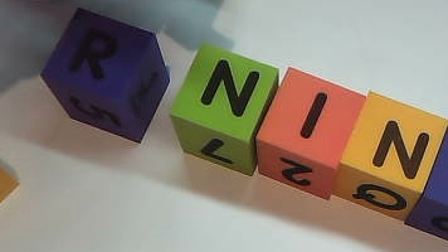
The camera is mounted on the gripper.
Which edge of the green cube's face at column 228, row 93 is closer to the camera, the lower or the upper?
lower
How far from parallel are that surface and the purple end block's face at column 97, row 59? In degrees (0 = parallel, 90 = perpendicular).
1 degree
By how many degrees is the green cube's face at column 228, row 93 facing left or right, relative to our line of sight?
left by 5 degrees
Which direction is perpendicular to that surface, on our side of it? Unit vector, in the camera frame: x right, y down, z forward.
(-0.08, -0.46, -0.88)
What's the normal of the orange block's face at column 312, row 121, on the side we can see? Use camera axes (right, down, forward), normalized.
(-0.07, -0.45, -0.89)
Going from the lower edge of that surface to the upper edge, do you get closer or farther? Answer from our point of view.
farther
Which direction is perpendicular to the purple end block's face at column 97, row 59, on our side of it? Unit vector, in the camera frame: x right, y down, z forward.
(-0.08, -0.45, -0.89)
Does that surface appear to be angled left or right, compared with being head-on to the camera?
left
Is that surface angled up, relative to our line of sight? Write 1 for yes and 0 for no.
1
